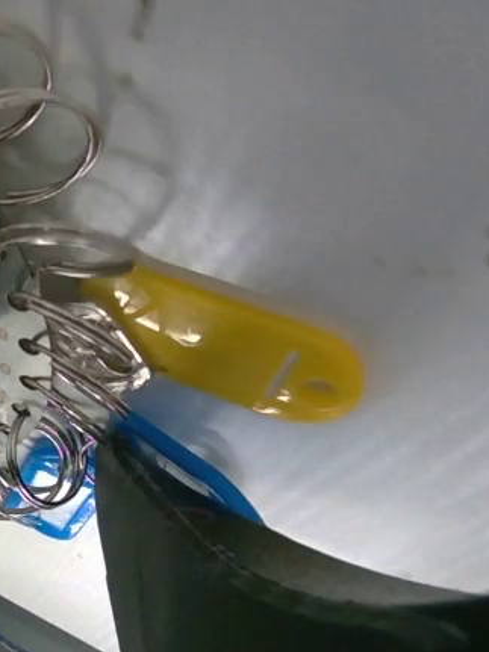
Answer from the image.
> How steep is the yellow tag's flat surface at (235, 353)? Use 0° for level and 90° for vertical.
2 deg
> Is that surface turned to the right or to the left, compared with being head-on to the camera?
to the left
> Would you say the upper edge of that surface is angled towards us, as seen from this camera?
yes
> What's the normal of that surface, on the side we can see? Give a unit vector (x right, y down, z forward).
(-0.18, 0.65, -0.73)
